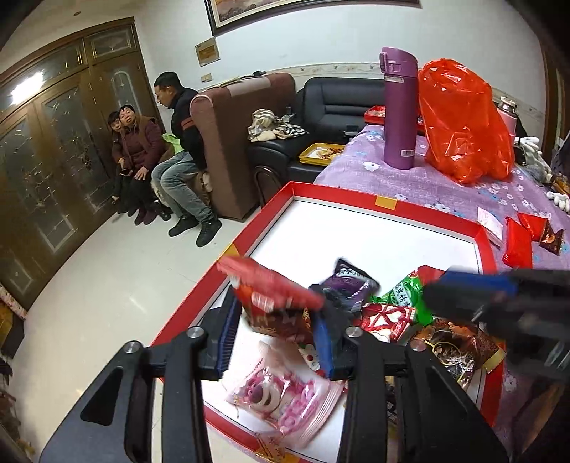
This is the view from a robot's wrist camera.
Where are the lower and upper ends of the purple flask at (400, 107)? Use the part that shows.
(397, 168) and (396, 47)
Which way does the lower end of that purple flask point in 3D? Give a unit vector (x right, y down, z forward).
x=0.15, y=0.74, z=0.66
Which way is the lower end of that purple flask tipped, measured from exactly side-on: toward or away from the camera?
away
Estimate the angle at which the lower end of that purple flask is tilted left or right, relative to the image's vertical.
0 degrees
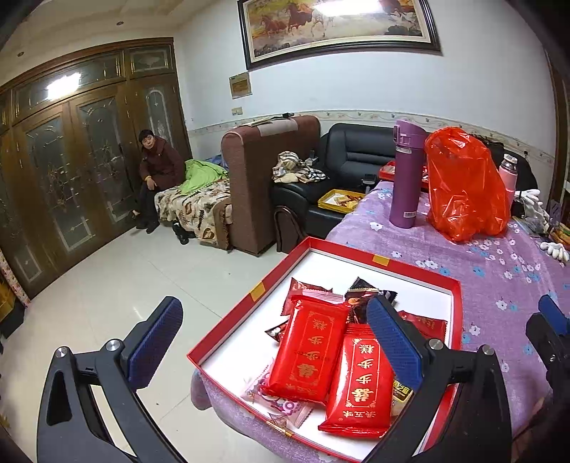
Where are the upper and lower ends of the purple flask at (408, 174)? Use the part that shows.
(410, 121) and (400, 228)
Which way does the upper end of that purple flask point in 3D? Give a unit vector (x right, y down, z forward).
x=-0.09, y=-0.86, z=-0.51
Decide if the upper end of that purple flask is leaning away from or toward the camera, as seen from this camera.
toward
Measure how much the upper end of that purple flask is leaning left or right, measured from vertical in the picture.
right by 5 degrees
